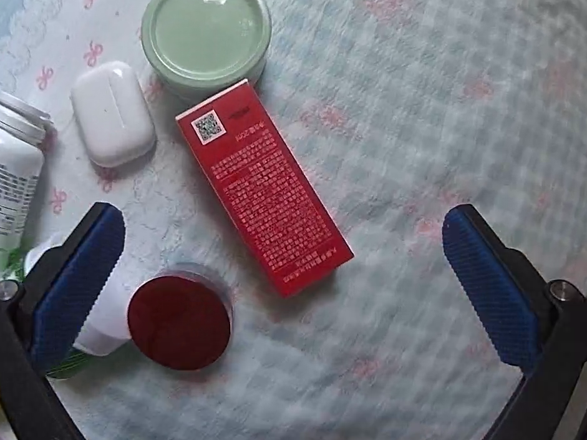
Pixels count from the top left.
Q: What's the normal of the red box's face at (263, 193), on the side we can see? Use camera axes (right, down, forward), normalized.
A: x=0.09, y=0.09, z=-0.99
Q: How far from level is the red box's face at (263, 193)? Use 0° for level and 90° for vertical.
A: 2 deg
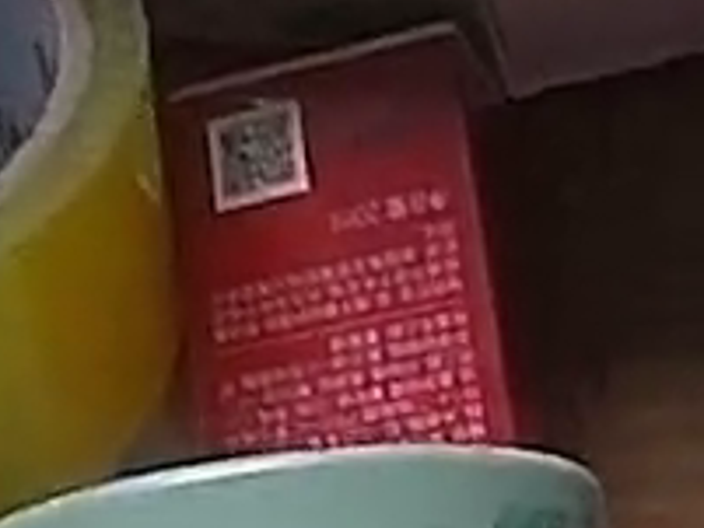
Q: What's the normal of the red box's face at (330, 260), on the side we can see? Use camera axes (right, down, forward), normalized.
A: x=-0.30, y=-0.28, z=-0.91
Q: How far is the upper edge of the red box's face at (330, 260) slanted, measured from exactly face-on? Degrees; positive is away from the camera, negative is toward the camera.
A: 17
